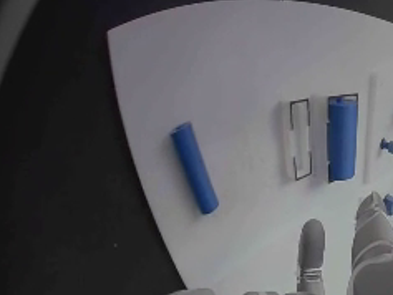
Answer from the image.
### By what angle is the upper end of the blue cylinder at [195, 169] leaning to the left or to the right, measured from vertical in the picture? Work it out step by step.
Ends: upper [180, 125]; lower [211, 211]
Result: 20 degrees to the left

